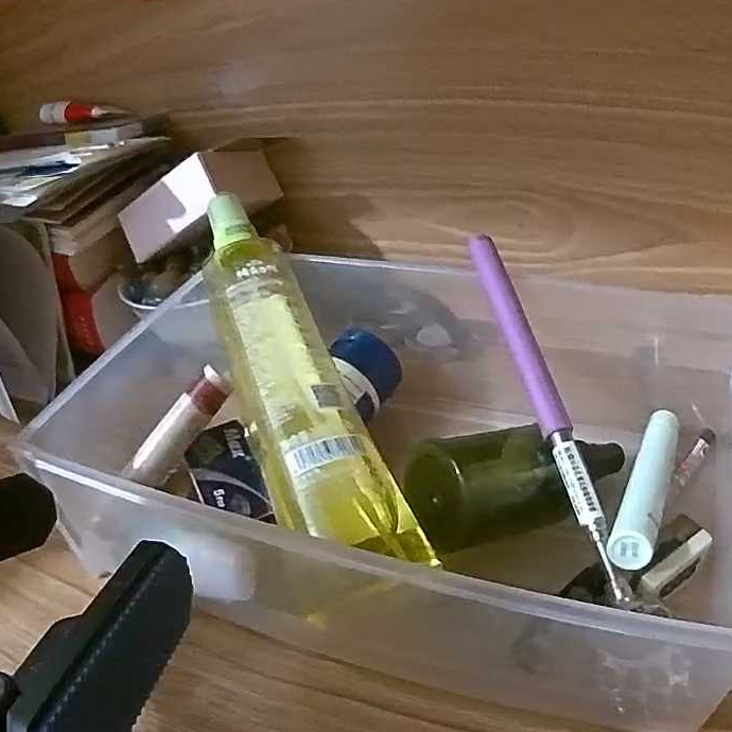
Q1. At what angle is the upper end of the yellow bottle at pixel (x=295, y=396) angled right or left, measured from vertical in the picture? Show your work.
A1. Ends: upper (x=213, y=196); lower (x=389, y=591)
Result: 24° left

